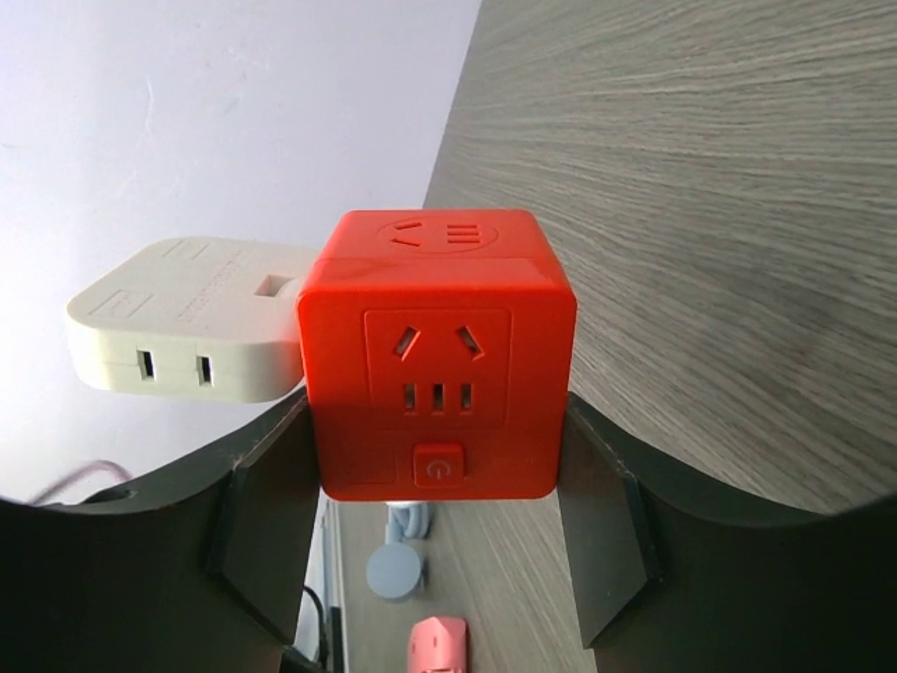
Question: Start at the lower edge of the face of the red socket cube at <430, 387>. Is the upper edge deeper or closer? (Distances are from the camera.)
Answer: closer

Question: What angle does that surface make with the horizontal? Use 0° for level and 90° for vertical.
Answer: 80 degrees

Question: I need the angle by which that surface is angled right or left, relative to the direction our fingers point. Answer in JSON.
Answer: {"direction": "right", "degrees": 1}

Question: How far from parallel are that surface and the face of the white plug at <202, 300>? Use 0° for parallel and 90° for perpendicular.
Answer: 89 degrees

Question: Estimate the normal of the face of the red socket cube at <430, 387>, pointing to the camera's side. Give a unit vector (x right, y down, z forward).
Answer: x=0.01, y=0.45, z=-0.90

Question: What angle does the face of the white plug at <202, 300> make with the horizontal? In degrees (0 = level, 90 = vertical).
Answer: 77 degrees

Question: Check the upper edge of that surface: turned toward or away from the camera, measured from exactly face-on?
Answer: away

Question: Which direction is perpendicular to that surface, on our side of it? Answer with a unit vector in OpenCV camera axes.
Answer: x=0.11, y=-0.88, z=-0.46

